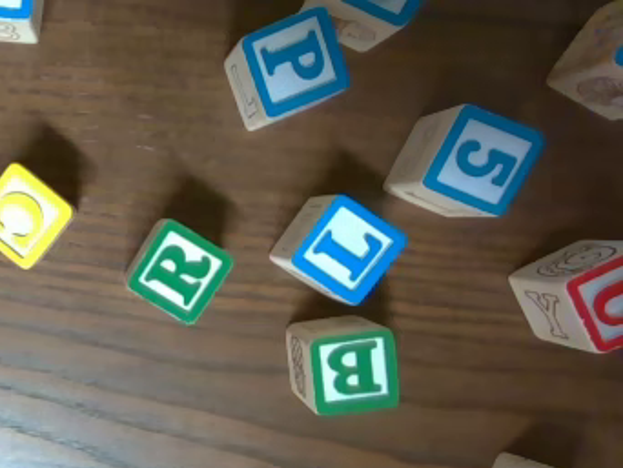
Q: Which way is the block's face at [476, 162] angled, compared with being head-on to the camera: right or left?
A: right
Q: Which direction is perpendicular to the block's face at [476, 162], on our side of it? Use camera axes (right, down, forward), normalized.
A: x=0.32, y=0.03, z=-0.95
